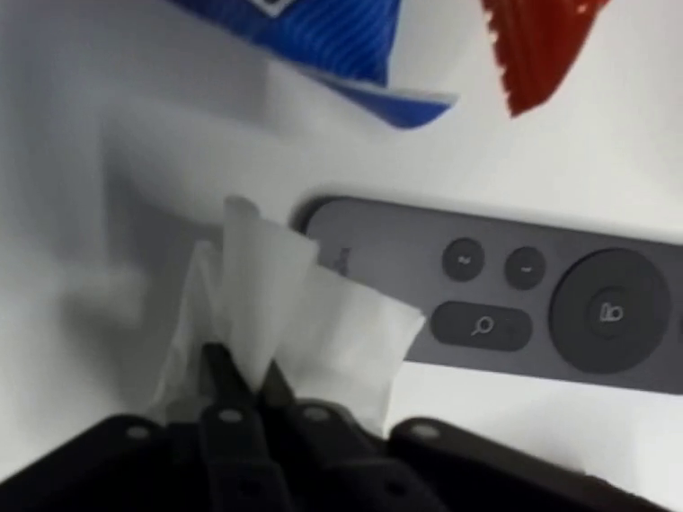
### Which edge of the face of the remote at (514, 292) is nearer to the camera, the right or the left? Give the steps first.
Normal (right, down, forward): x=0.38, y=0.05, z=-0.92
Result: Left

